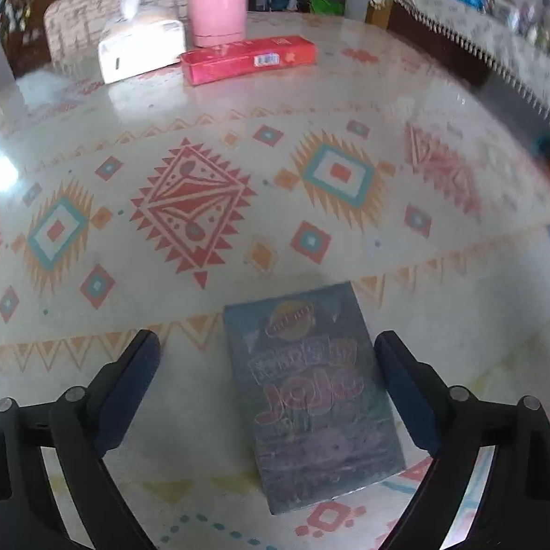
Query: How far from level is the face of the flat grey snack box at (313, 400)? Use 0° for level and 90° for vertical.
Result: 3°.
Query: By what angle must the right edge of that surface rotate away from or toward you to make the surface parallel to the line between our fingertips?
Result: Turn it toward me by 1°.
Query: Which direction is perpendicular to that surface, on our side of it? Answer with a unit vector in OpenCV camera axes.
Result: (0.05, -0.46, -0.88)
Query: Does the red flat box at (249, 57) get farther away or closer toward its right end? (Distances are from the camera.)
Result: Farther away.
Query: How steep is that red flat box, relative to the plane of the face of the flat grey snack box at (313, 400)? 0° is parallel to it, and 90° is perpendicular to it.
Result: 1°.
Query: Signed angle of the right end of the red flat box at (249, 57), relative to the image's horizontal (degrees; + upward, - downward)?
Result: 10
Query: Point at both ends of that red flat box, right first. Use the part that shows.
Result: (316, 49) and (183, 72)
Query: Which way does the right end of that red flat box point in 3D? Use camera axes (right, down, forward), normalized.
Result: (0.88, -0.42, 0.24)
